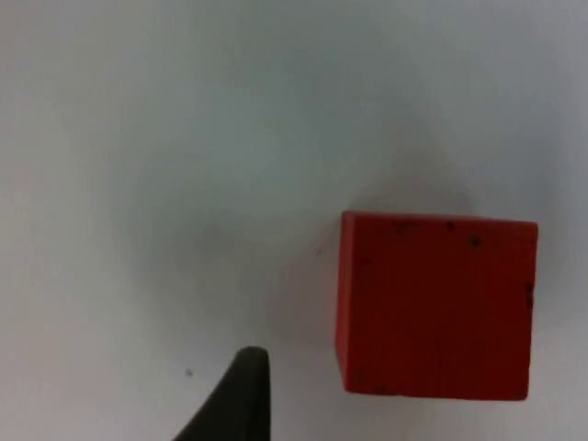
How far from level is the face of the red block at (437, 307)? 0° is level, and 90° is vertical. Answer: 1 degree
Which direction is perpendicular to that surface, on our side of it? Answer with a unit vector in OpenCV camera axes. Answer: x=-0.02, y=-0.03, z=-1.00
